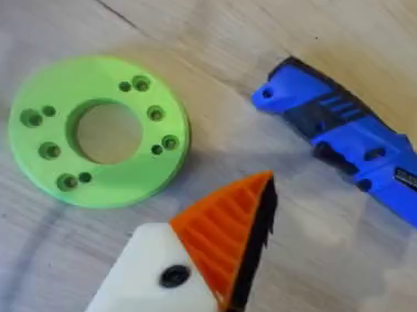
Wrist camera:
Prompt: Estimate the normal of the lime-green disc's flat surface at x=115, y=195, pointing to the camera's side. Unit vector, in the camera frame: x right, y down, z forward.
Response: x=0.08, y=-0.09, z=-0.99

